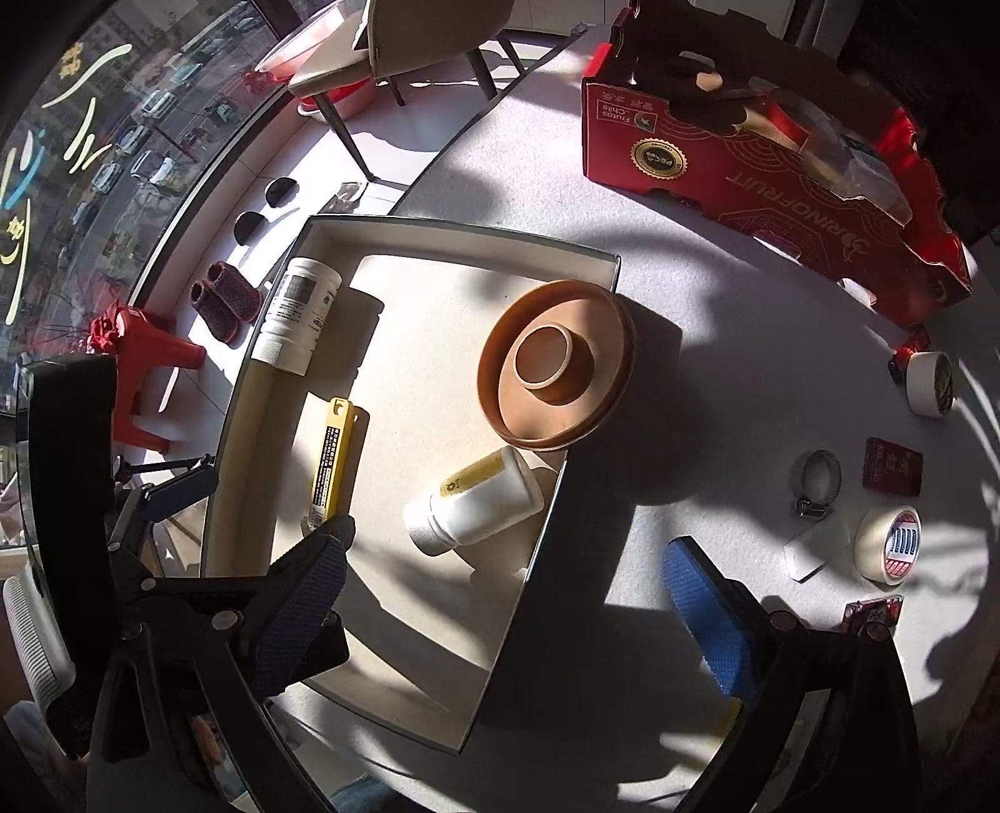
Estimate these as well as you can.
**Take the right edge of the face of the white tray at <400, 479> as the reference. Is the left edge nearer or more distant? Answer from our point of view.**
More distant.

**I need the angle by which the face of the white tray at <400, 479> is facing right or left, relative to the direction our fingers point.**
9 degrees left.

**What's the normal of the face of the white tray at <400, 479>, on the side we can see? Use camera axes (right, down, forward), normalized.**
x=-0.15, y=-0.16, z=-0.98

